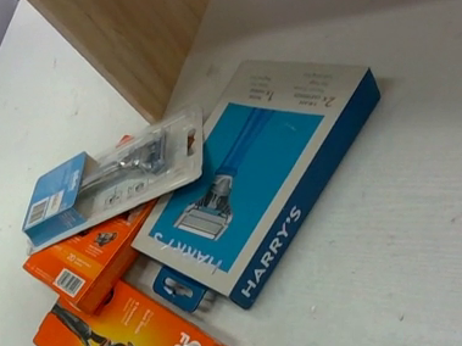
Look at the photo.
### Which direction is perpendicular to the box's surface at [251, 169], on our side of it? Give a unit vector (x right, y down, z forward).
(-0.45, -0.51, -0.73)

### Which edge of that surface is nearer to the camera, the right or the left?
The right edge

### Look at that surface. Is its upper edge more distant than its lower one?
Yes

